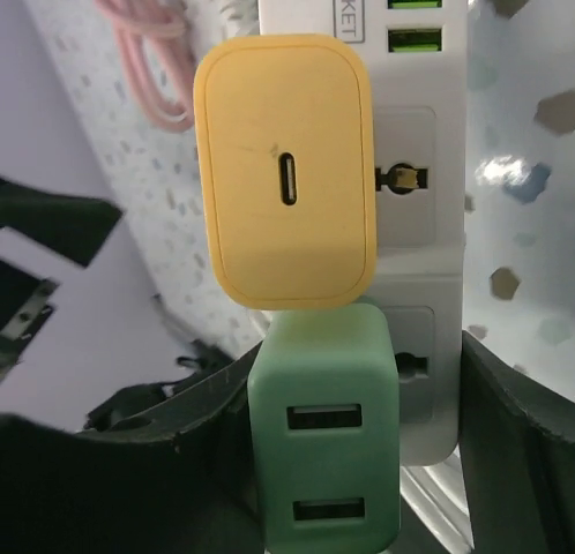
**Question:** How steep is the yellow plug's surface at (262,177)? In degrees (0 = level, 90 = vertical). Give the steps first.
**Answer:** Normal (right, down, forward): x=-0.10, y=0.23, z=-0.97
Up: x=-0.82, y=0.41, z=-0.39
Result: 57°

